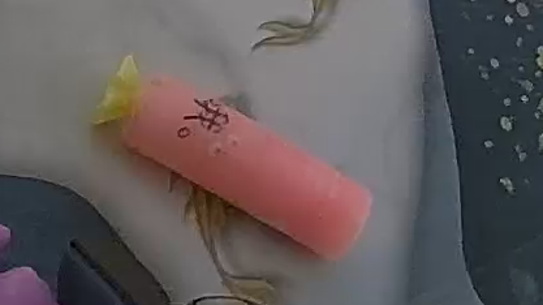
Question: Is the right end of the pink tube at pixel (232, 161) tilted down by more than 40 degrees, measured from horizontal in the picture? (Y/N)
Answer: N

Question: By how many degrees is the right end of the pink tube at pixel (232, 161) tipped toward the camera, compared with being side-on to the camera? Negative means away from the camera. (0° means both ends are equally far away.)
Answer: -12

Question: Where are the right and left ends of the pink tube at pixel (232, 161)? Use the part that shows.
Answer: (360, 235) and (103, 89)

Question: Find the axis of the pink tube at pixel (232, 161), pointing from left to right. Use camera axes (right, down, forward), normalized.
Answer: [0.85, 0.48, 0.23]

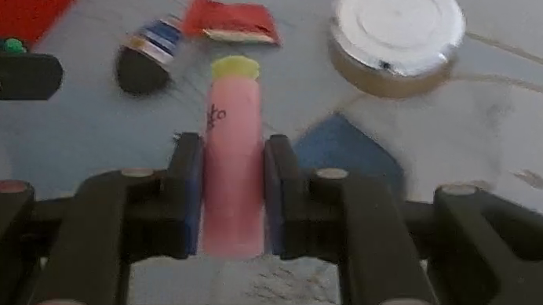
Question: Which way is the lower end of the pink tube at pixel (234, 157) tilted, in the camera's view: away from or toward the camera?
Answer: toward

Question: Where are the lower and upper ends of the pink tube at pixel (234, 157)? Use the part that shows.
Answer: (236, 258) and (232, 56)

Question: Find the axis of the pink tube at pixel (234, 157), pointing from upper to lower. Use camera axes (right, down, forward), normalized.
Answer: [0.06, 0.76, -0.65]

